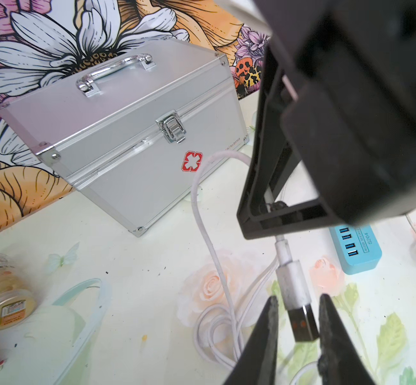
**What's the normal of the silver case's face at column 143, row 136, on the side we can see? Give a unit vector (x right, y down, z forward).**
(0.60, 0.43, -0.67)

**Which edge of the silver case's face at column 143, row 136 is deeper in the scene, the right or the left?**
The right edge

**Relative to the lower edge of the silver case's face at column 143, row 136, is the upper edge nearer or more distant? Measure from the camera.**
Nearer

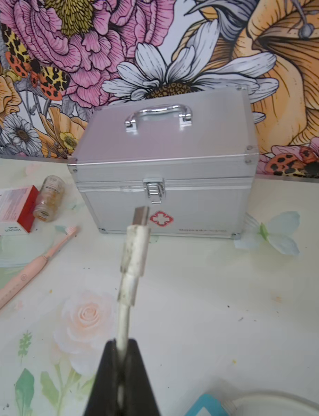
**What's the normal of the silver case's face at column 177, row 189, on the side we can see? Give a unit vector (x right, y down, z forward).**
(-0.11, 0.76, -0.64)

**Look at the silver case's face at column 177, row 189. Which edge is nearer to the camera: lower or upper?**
The upper edge

